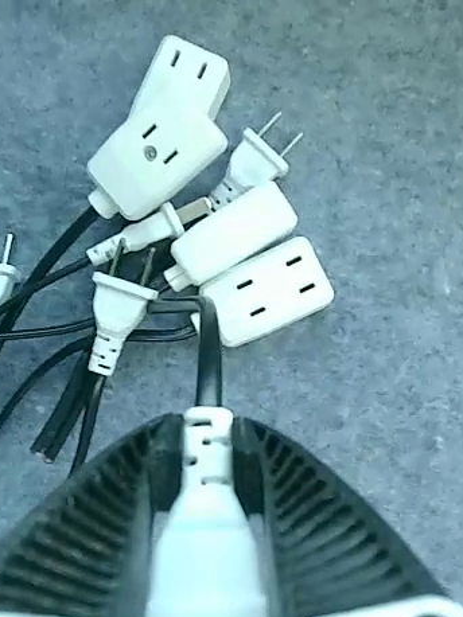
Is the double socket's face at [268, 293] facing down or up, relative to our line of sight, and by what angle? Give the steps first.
Normal (right, down, forward): [-0.06, -0.04, -1.00]
Result: up by 4 degrees
